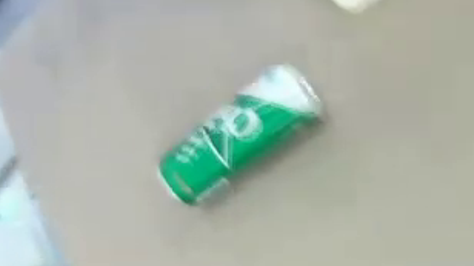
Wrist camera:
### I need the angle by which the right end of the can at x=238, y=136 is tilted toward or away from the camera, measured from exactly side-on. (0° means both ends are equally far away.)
Toward by 13 degrees

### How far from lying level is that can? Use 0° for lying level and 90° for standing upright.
1 degree

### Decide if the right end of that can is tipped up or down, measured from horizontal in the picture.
Up

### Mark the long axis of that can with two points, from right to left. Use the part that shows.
x=308, y=83 and x=170, y=191

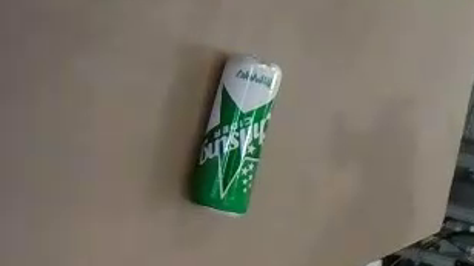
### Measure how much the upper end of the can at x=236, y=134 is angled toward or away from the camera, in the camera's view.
Toward by 4 degrees

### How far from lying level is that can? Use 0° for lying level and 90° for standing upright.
2 degrees

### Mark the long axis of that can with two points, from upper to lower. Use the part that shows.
x=258, y=59 and x=216, y=210

